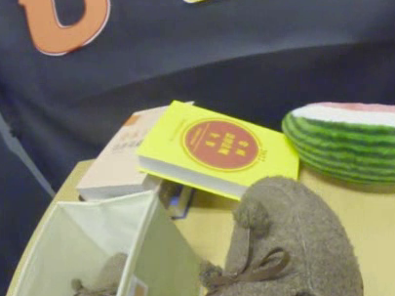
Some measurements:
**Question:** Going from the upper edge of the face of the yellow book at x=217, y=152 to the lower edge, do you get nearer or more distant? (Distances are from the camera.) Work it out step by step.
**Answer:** Normal (right, down, forward): [0.15, -0.71, -0.69]
Result: Nearer.

